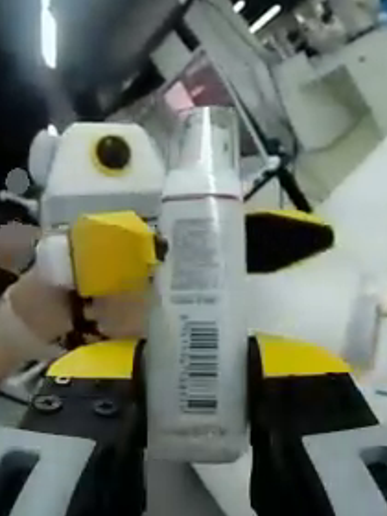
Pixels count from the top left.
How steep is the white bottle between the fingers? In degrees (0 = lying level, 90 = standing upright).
37 deg.
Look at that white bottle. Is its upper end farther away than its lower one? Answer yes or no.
Yes.
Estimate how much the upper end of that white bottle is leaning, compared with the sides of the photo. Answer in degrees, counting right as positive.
2
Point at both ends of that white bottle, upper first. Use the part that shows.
(207, 107) and (193, 461)
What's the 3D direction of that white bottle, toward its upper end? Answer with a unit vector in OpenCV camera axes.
(0.04, -0.94, 0.34)
